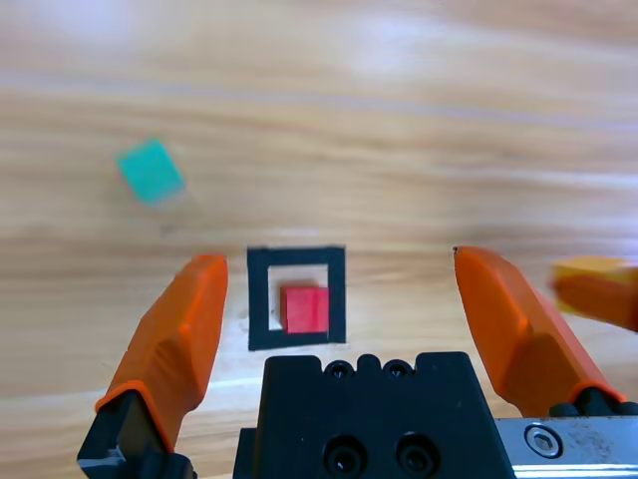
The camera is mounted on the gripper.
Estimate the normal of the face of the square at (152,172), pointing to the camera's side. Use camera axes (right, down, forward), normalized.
x=0.24, y=-0.04, z=-0.97
